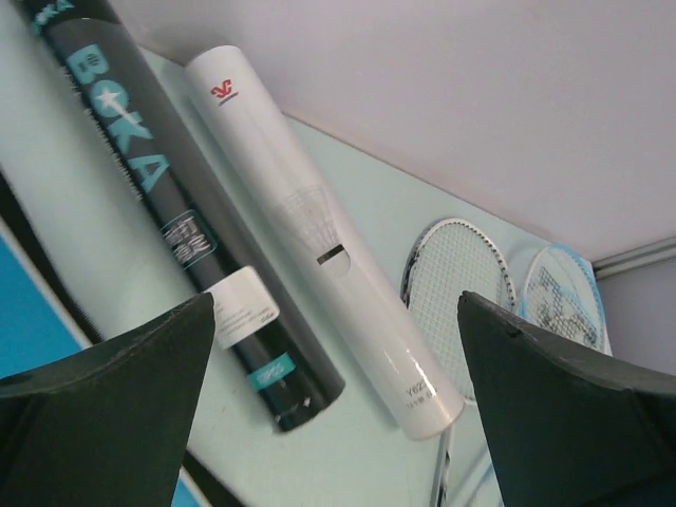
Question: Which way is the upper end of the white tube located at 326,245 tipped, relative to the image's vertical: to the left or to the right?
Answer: Left

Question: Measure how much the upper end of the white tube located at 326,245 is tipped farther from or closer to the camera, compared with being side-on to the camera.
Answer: Farther by 5°

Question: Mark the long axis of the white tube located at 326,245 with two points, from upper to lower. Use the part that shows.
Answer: 204,52 and 442,431

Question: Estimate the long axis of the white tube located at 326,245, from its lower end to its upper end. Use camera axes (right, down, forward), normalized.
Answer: (-0.53, -0.85, 0.03)

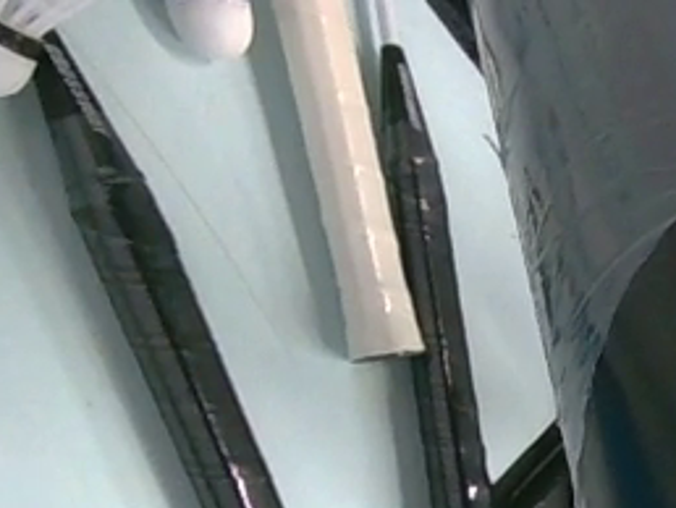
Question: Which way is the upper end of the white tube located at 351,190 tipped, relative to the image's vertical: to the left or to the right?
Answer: Left

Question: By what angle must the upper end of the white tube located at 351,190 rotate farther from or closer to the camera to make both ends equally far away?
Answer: Turn it closer to the camera by 9°

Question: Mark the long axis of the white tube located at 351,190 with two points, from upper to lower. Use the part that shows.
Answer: 311,0 and 384,357

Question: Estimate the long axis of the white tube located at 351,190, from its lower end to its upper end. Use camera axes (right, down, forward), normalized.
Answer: (-0.14, -0.98, 0.10)

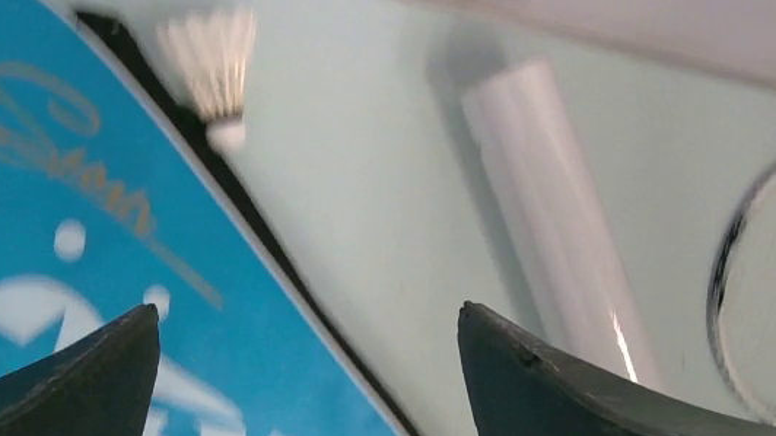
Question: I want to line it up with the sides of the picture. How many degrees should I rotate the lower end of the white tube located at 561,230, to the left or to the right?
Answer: Turn it left by 21°

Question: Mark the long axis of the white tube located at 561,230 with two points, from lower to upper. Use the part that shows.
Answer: 623,398 and 501,72

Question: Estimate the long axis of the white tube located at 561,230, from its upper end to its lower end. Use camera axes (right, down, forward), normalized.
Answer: (0.37, 0.93, 0.05)

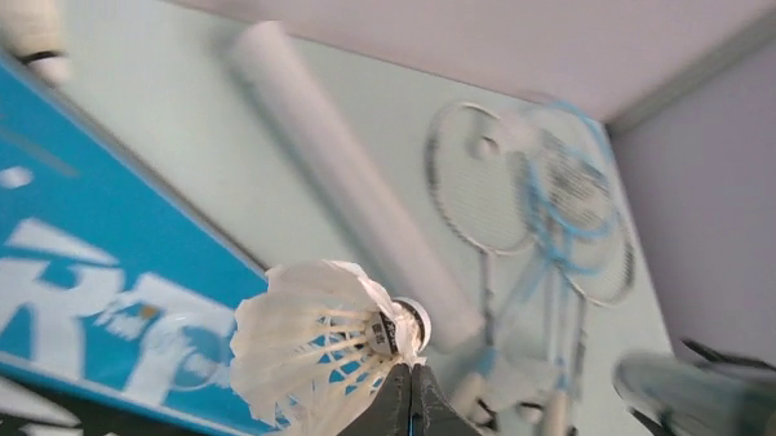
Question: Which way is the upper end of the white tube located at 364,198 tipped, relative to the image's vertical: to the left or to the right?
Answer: Left

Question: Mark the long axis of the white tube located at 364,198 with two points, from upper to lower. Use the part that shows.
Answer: 244,32 and 467,339

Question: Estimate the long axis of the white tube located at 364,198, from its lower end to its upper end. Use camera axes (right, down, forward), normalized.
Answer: (-0.59, -0.81, 0.07)

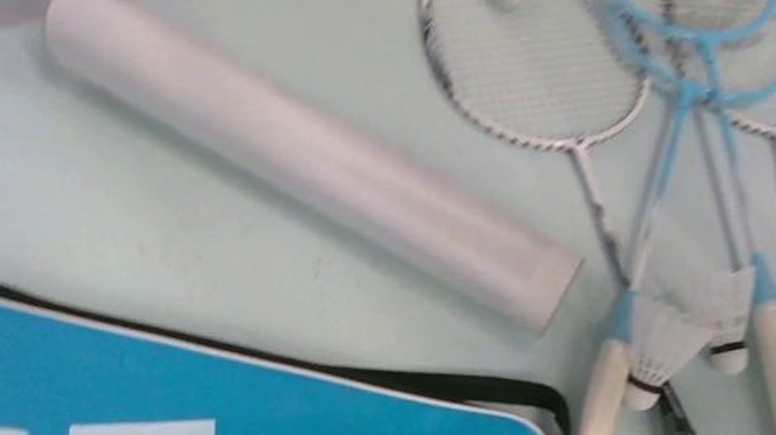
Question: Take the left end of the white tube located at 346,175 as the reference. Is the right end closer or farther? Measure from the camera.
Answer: Closer

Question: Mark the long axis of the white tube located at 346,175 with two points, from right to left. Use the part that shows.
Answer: 562,295 and 49,9

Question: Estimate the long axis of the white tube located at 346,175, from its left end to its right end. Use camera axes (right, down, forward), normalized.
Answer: (0.85, 0.45, -0.28)

